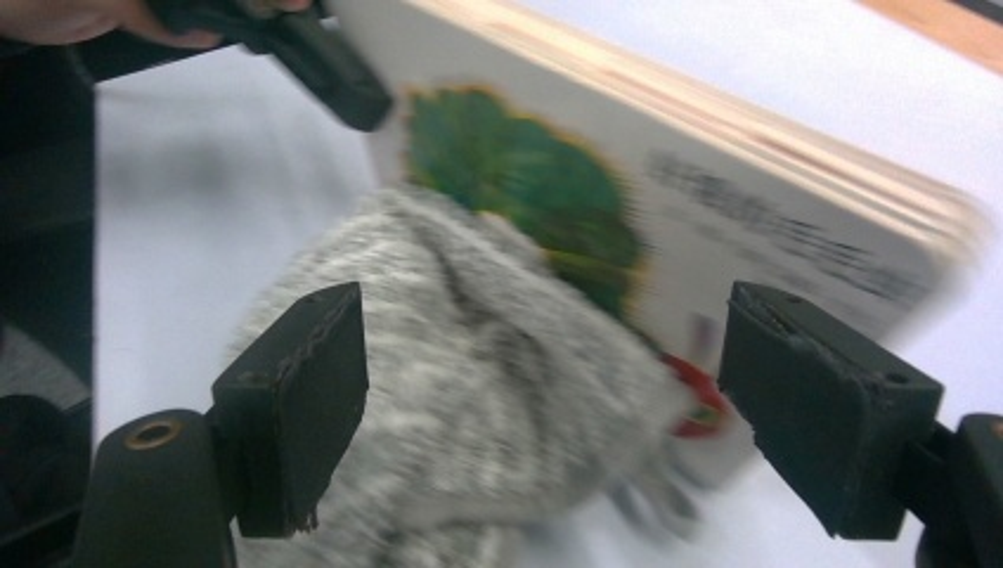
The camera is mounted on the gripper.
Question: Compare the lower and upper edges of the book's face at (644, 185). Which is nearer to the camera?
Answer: the upper edge

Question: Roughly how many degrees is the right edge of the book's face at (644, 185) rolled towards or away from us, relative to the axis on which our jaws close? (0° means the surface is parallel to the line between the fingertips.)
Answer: 42 degrees towards us

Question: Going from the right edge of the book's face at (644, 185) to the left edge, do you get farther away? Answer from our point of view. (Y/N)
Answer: Y

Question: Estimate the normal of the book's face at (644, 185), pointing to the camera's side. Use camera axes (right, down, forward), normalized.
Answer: [-0.67, 0.56, -0.49]

